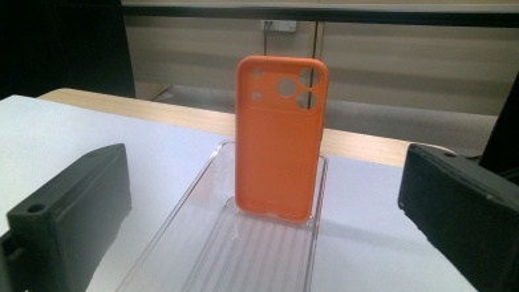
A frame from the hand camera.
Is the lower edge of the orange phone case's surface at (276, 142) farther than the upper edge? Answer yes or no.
yes
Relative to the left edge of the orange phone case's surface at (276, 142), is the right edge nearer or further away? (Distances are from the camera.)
nearer
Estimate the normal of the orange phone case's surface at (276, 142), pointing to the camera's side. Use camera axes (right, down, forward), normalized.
x=-0.21, y=0.37, z=-0.91
